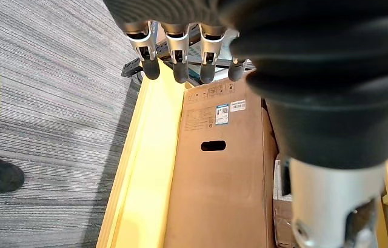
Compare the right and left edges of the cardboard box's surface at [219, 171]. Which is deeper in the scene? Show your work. Normal (right, down, forward): x=-0.61, y=-0.31, z=-0.73
Result: Left
